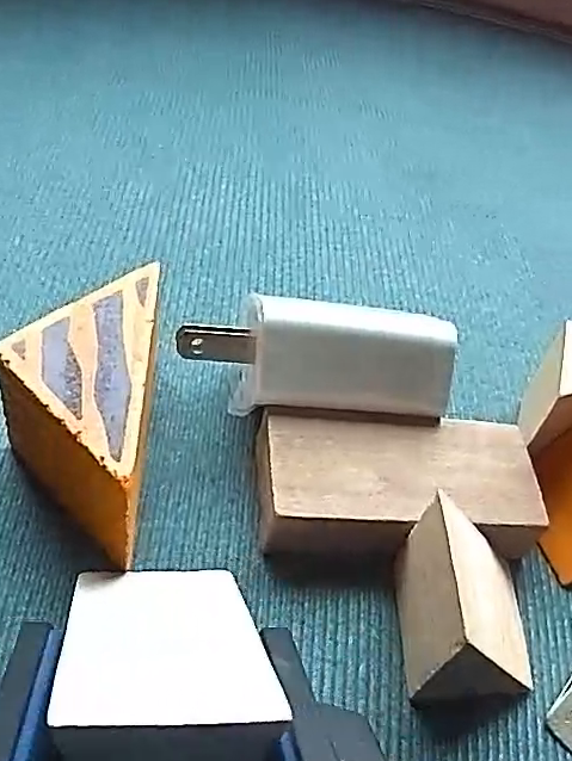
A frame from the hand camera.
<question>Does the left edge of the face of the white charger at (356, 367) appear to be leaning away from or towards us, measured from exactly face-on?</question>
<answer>towards</answer>
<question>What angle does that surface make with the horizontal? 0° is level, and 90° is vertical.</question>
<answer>55°</answer>
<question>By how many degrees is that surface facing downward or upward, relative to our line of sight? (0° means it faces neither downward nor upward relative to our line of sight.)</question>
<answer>12° down</answer>
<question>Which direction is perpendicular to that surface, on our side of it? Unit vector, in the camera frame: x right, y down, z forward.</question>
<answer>[0.15, 0.22, -0.96]</answer>
